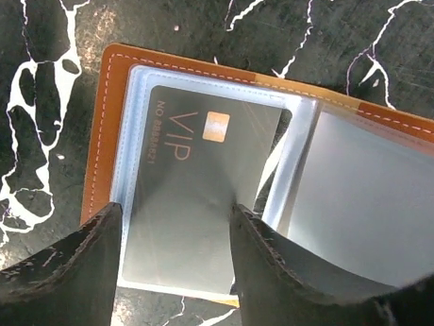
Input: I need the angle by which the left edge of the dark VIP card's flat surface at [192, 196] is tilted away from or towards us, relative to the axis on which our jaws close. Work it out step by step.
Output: Normal (right, down, forward): [0.07, 0.31, -0.95]
Line between the fingertips: [1.00, -0.01, 0.09]
Result: 1 degree away
